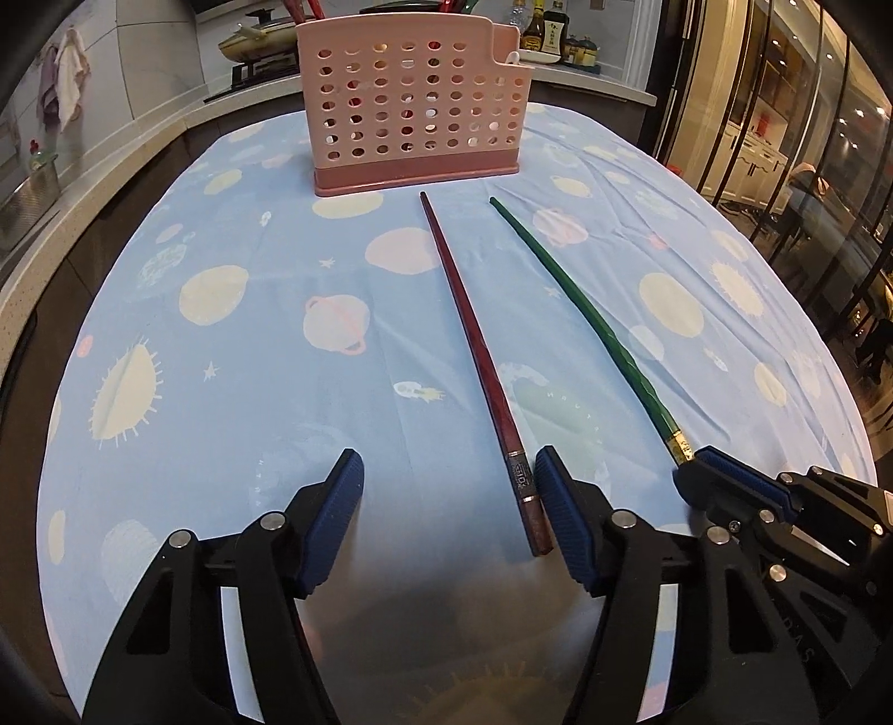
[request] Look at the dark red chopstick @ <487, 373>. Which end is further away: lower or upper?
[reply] The upper end
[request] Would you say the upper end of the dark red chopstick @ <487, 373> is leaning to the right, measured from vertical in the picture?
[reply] No
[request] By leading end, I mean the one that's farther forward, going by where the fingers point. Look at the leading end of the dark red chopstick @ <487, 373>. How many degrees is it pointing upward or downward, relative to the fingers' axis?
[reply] Upward by 40 deg
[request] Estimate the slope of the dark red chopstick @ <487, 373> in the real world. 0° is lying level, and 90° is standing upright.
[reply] 1 deg
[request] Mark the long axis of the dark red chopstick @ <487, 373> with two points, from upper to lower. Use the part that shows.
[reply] <422, 192> and <544, 555>
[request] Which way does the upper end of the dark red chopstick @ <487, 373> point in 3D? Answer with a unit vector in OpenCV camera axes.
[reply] x=-0.21, y=-0.80, z=0.56
